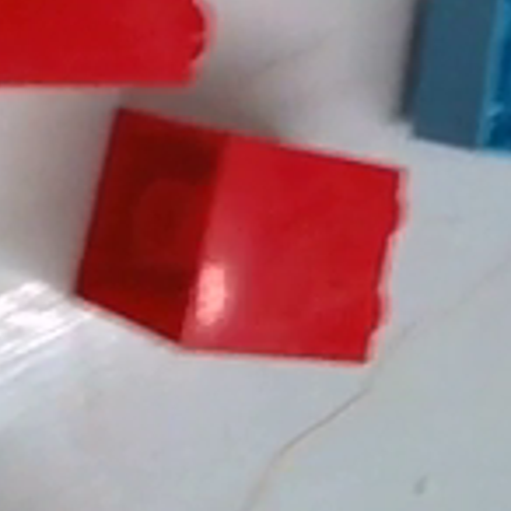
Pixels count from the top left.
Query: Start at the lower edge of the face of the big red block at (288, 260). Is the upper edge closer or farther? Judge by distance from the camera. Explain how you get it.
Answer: Normal (right, down, forward): (0.60, 0.22, -0.77)
Result: Closer
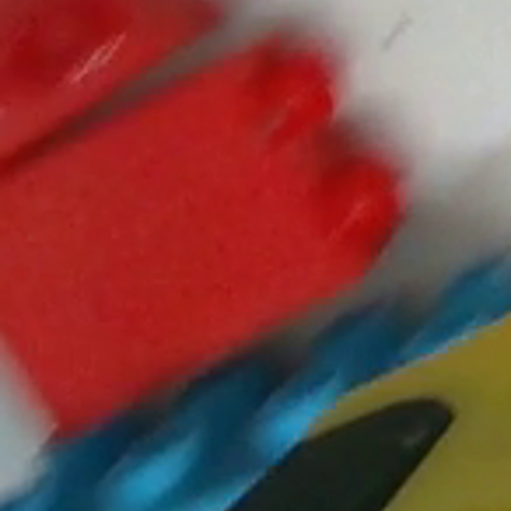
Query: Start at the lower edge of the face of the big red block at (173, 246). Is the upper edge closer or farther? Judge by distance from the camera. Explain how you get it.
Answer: Normal (right, down, forward): (-0.29, 0.37, -0.88)
Result: Closer
